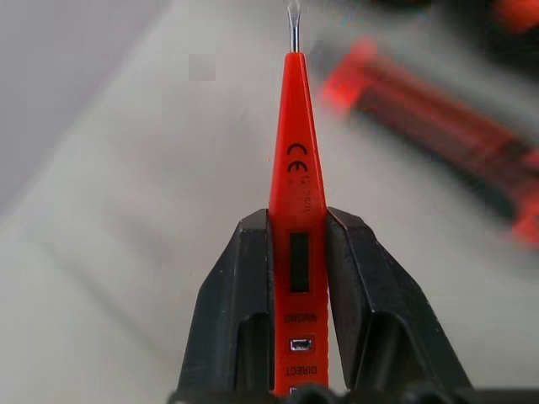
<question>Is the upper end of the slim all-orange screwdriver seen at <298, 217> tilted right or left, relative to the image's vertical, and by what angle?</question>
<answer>left by 2 degrees</answer>
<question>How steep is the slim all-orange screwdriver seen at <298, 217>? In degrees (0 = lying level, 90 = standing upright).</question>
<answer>12 degrees</answer>
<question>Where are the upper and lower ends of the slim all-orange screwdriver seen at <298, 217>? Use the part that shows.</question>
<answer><293, 46> and <303, 395></answer>
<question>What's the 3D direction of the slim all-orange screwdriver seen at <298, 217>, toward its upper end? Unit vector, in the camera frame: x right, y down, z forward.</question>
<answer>[-0.03, -1.00, 0.01]</answer>
